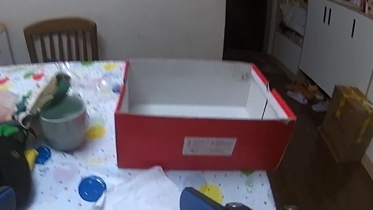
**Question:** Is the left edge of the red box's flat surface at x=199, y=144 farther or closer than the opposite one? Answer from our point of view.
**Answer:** closer

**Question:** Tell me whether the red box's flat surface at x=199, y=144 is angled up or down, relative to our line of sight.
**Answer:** down

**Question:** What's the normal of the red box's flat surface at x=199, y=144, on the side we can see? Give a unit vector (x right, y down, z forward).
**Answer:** x=0.09, y=0.58, z=-0.81

